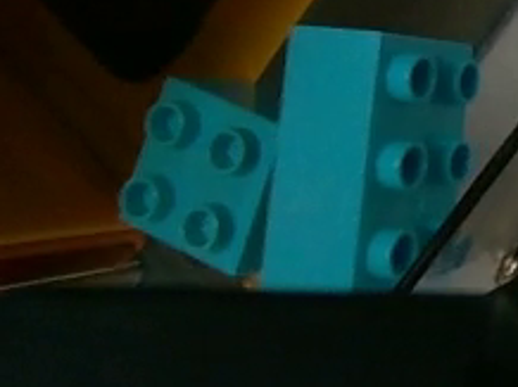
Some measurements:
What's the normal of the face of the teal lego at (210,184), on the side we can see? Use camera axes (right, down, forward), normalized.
(-0.66, 0.01, -0.76)
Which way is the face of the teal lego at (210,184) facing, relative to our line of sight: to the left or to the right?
to the left
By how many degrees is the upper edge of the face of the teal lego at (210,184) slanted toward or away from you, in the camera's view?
0 degrees
